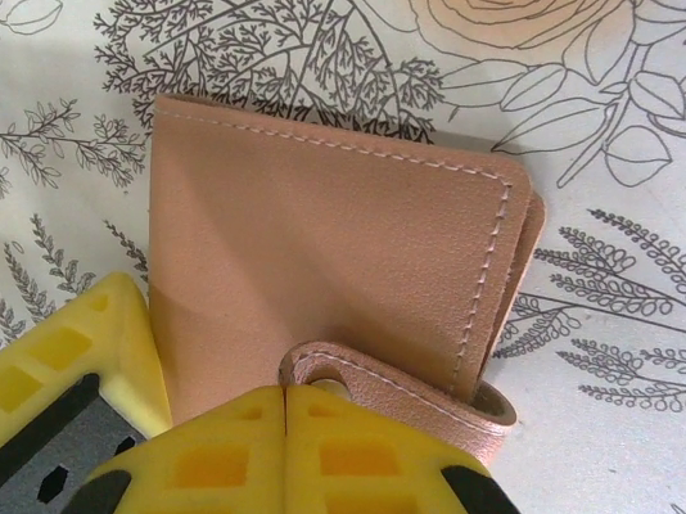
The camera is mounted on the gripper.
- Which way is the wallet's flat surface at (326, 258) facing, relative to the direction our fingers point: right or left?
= Left.
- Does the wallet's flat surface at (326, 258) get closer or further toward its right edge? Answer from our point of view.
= Closer.
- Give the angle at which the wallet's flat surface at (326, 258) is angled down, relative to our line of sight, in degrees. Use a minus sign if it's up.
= 18
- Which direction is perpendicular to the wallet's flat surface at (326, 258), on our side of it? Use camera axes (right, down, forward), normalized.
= [-0.28, 0.29, -0.91]
